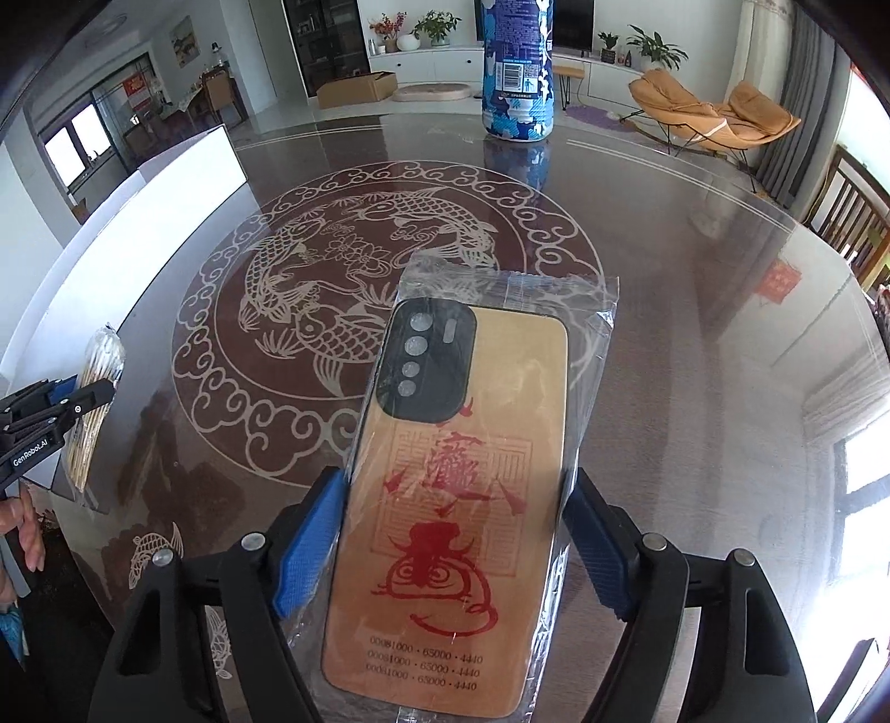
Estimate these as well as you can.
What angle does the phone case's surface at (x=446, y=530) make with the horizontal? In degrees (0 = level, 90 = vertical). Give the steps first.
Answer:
Normal (right, down, forward): [-0.04, -0.47, -0.88]
Up: [-0.09, -0.52, -0.85]
Result: 5 deg
